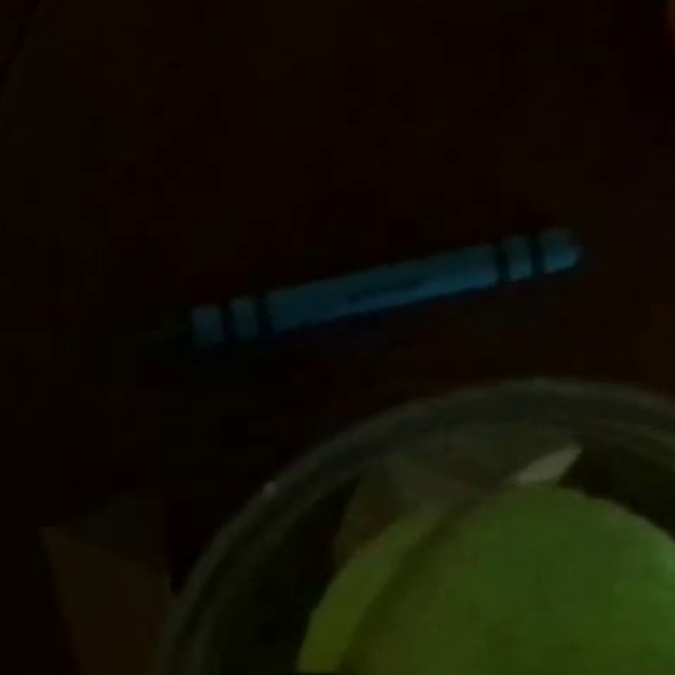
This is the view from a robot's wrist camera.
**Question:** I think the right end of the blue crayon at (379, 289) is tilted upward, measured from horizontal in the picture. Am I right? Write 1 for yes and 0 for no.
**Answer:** 1

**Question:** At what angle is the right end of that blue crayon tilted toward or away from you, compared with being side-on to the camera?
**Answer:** away from me by 3°

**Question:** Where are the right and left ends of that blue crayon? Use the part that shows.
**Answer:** (578, 245) and (186, 333)

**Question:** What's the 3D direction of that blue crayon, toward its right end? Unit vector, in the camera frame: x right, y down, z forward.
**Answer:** [0.98, -0.21, 0.02]

